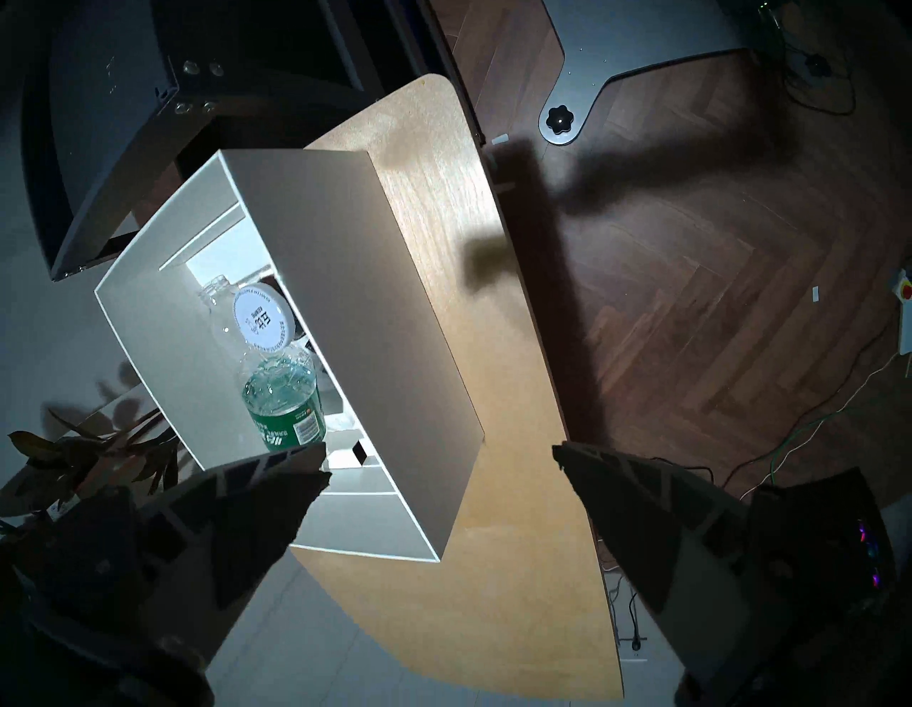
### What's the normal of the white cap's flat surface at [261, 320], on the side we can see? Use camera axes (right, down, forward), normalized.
x=-0.27, y=0.45, z=-0.85

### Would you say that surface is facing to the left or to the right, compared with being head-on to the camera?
Left.

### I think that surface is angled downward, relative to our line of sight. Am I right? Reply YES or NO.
YES

